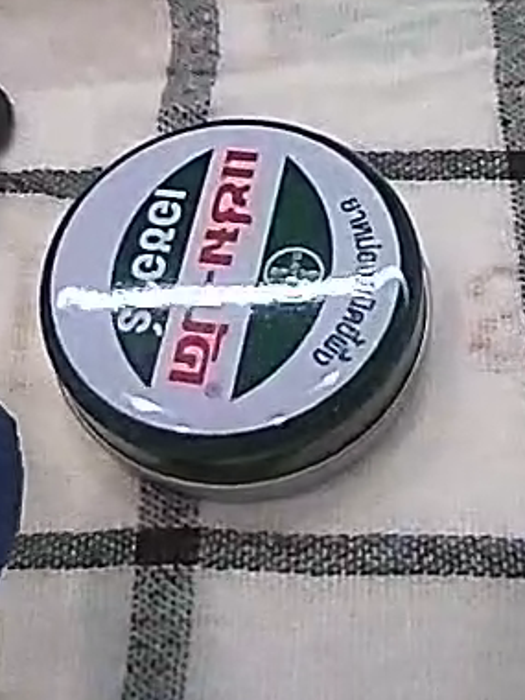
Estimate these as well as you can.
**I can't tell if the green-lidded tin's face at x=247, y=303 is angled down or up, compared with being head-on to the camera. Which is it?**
up

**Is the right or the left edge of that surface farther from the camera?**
left

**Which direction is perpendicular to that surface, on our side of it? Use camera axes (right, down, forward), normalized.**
(-0.13, -0.42, -0.90)

